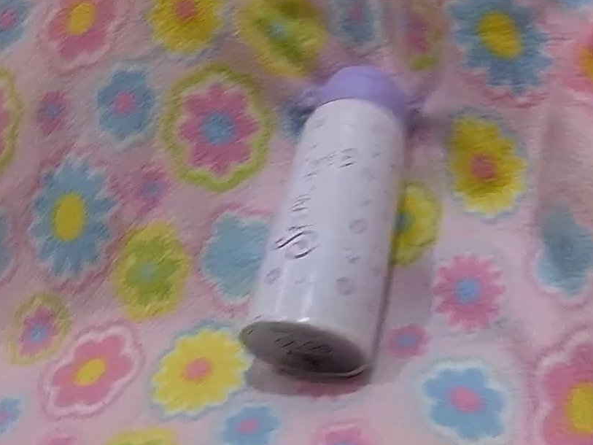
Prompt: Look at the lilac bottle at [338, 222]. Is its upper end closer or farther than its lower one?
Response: farther

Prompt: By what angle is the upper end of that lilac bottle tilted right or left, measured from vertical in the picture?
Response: right by 11°

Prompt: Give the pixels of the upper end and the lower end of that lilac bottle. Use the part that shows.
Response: [369, 66] and [308, 381]

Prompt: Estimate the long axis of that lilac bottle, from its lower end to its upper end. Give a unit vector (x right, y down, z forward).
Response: x=0.18, y=-0.80, z=0.57

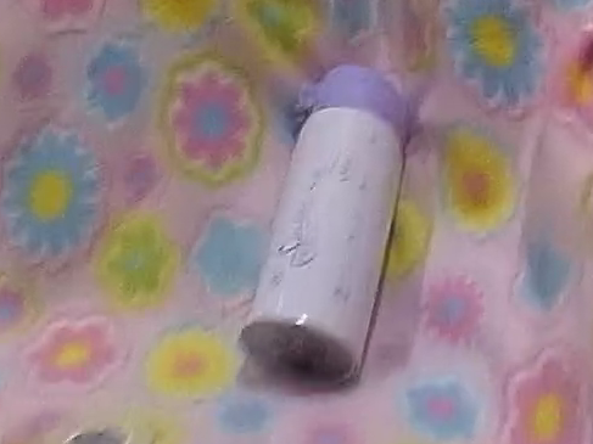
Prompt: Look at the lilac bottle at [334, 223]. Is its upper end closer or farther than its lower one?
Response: farther

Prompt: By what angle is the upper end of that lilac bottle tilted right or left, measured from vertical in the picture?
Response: right by 15°

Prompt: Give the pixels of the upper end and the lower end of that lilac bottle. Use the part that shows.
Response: [371, 70] and [290, 375]

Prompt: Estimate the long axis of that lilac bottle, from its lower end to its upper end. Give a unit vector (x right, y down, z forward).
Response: x=0.24, y=-0.78, z=0.58

